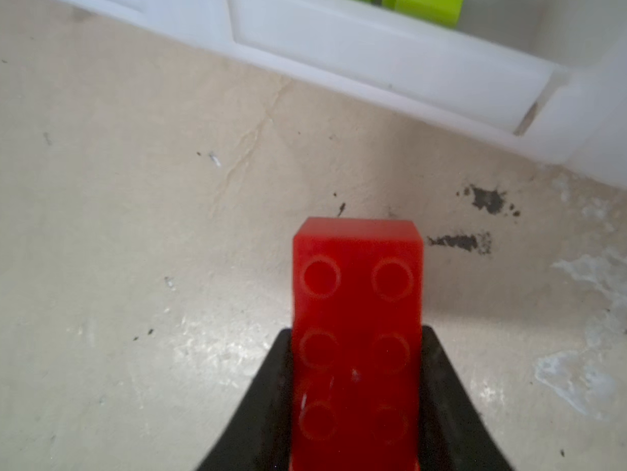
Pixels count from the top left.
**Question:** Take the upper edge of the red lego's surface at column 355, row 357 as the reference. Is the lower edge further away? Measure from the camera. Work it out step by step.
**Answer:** Normal (right, down, forward): (-0.14, 0.16, -0.98)
Result: yes

